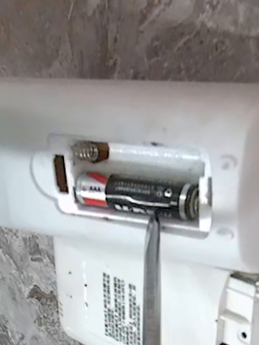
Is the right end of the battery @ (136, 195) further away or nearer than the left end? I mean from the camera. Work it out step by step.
Ends: right (200, 204); left (72, 187)
Axis, left to right (right, down, forward): [0.82, 0.08, -0.57]
Result: Nearer.
